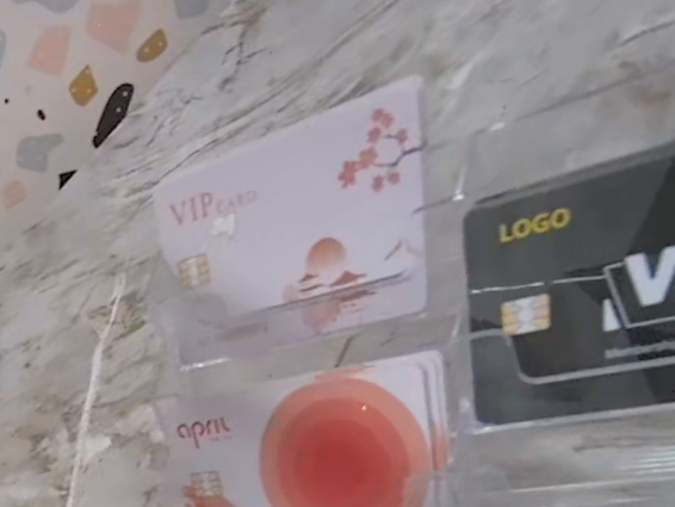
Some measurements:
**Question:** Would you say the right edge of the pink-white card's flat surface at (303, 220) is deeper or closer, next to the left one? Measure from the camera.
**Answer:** closer

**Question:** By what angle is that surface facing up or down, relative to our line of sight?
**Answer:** 3° down

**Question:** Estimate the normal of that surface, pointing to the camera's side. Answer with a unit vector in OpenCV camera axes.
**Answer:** [-0.36, 0.07, -0.93]

